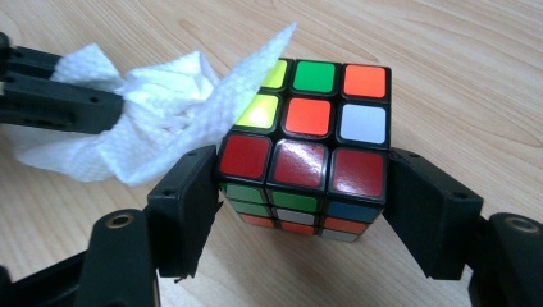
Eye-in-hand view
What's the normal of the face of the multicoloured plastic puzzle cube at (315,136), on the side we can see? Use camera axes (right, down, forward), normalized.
(-0.09, -0.44, -0.90)
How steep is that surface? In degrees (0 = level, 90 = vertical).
2°
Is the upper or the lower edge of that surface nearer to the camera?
The lower edge
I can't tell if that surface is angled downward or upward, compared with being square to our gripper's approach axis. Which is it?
Upward
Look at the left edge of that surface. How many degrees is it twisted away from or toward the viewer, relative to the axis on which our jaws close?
6° away from the viewer
